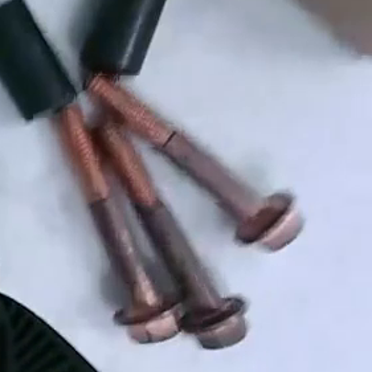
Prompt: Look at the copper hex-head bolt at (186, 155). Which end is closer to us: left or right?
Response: left

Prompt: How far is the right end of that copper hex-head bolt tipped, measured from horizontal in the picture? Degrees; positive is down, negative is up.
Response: 39

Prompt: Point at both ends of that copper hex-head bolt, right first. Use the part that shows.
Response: (290, 241) and (90, 77)

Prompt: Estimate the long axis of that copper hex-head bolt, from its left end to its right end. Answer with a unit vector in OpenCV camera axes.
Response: (0.73, 0.65, 0.23)

